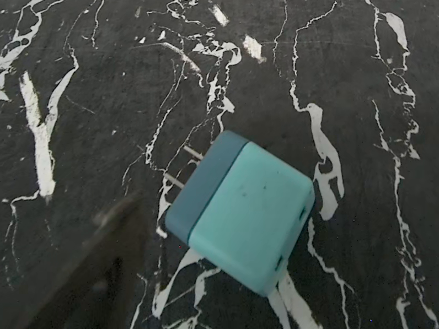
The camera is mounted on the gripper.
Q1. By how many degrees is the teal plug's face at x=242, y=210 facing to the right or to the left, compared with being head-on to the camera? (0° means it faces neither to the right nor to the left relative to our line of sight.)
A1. left by 11°

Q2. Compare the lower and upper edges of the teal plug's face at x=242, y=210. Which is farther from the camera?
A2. upper

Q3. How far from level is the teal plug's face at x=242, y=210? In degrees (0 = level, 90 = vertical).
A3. 3°

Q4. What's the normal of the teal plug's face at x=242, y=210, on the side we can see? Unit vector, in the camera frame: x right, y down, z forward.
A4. x=-0.24, y=-0.32, z=-0.92

